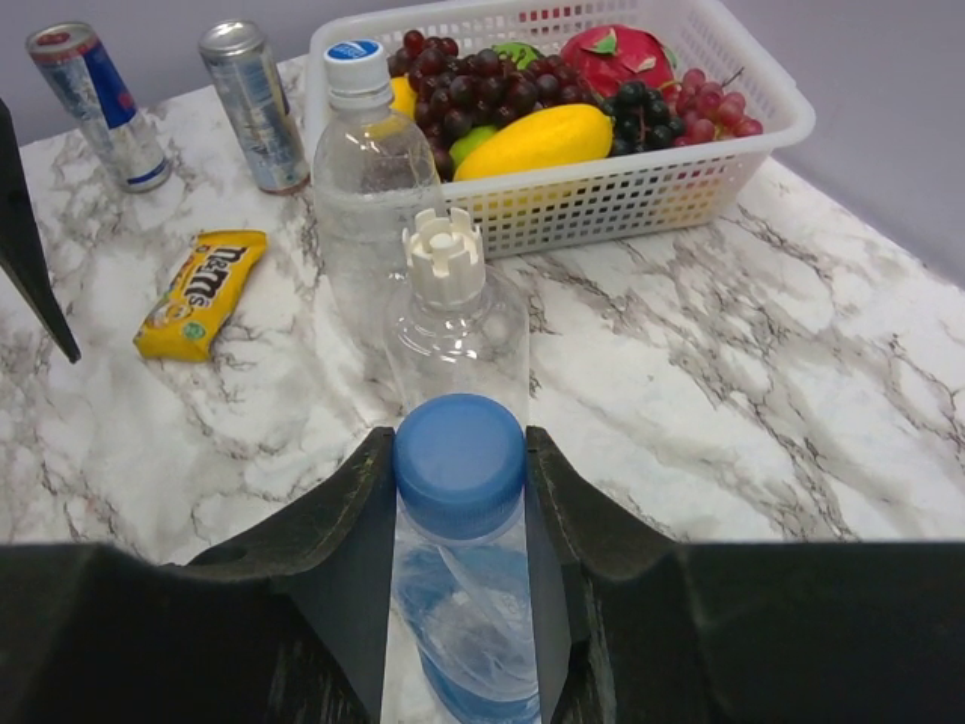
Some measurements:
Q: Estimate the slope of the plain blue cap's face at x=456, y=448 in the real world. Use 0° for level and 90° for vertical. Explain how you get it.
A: Normal (right, down, forward): [-0.02, -0.63, -0.77]
Up: [-0.05, -0.58, -0.81]
Result: 4 degrees.
